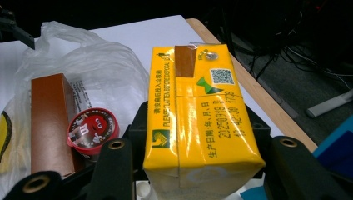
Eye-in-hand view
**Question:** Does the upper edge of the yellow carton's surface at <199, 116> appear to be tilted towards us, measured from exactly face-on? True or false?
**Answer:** false

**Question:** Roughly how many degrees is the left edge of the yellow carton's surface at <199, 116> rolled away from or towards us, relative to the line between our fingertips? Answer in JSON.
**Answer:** {"direction": "away", "degrees": 4}

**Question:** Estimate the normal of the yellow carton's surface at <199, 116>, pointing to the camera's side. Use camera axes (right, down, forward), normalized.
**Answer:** [-0.06, -0.50, -0.87]

